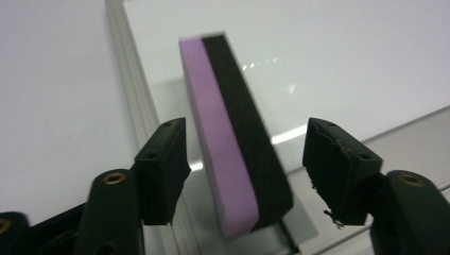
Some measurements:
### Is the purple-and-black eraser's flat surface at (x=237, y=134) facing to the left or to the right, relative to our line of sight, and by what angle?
Right by 5 deg.

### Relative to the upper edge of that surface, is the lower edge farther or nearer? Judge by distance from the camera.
Nearer.

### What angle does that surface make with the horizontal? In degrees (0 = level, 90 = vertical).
2 deg.

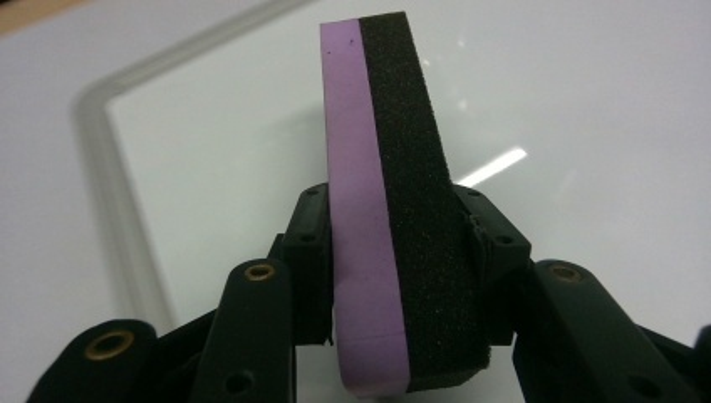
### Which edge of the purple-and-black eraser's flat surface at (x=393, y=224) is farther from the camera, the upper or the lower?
Upper.

